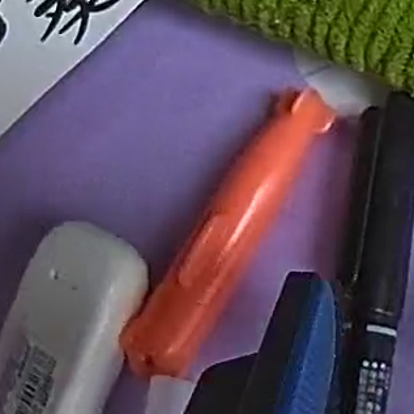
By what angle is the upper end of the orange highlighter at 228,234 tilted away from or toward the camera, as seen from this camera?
away from the camera by 6 deg
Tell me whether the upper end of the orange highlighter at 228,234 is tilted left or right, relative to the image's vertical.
right
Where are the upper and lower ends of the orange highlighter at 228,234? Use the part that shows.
317,90 and 142,379
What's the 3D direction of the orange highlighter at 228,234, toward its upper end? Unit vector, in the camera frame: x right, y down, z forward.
x=0.53, y=-0.84, z=0.12
